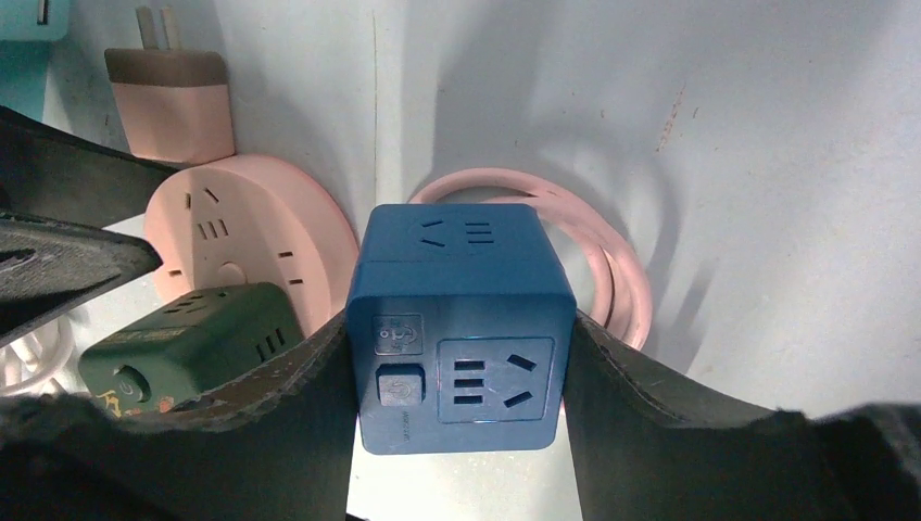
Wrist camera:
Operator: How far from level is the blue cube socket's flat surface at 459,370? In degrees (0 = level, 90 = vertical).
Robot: 20°
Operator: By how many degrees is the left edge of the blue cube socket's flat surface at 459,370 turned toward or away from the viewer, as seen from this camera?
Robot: 4° toward
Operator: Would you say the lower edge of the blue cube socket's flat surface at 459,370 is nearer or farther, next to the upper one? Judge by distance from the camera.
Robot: Farther
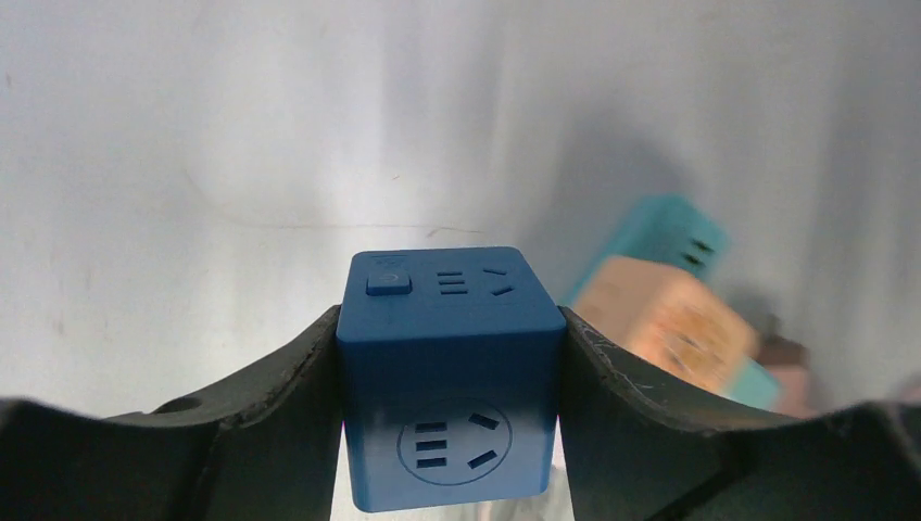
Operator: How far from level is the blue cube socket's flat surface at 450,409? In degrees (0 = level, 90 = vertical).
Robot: 12°
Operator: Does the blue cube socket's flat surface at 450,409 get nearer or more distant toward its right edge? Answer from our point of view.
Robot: More distant
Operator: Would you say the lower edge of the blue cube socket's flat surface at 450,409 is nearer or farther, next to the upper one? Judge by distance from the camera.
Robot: Farther
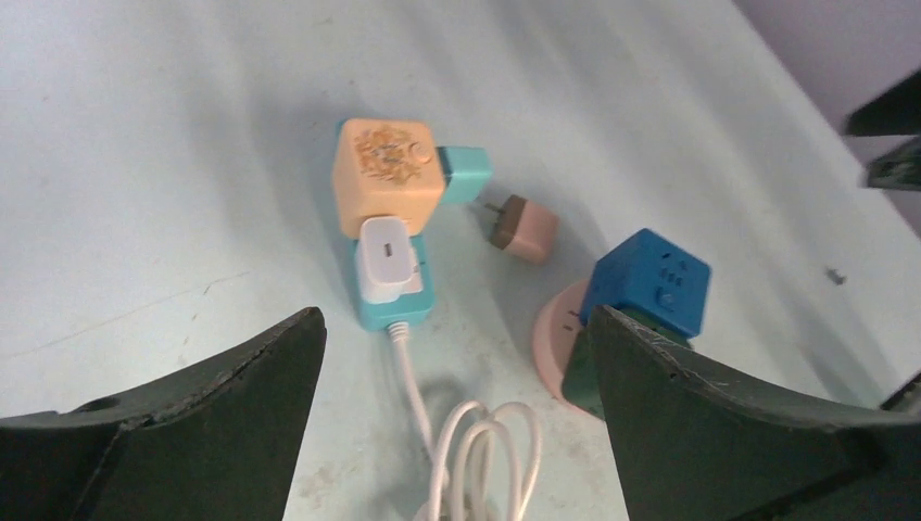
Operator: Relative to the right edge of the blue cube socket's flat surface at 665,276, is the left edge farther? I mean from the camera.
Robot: No
